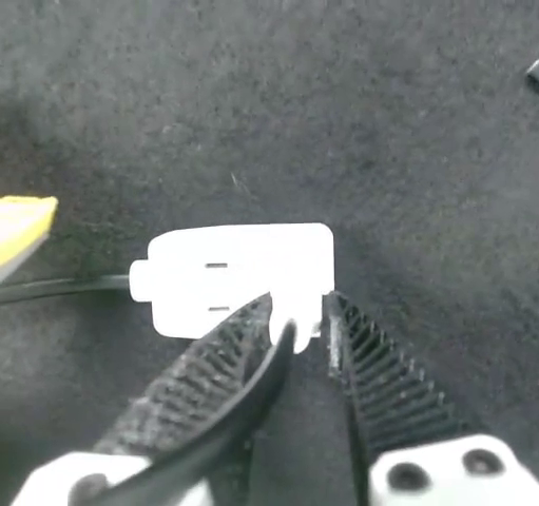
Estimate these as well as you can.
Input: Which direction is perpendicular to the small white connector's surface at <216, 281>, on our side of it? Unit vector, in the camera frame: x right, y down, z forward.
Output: [-0.09, 0.13, -0.99]
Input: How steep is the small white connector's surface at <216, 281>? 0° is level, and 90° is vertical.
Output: 4 degrees
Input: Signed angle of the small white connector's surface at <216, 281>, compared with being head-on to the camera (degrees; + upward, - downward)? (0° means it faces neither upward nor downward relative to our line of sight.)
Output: -11
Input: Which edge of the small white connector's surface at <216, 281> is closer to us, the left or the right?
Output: right
